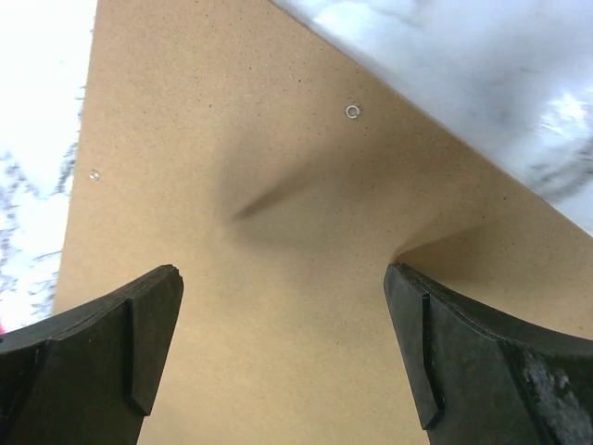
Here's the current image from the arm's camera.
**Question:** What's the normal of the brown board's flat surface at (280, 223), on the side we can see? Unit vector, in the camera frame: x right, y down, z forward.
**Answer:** [-0.35, 0.46, -0.81]

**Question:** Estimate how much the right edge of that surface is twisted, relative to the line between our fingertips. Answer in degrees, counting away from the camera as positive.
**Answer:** -21

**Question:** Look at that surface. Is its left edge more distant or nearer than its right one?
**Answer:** More distant.

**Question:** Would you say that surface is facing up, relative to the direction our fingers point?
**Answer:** Yes.

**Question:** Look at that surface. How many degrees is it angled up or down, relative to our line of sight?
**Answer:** 30 degrees down.

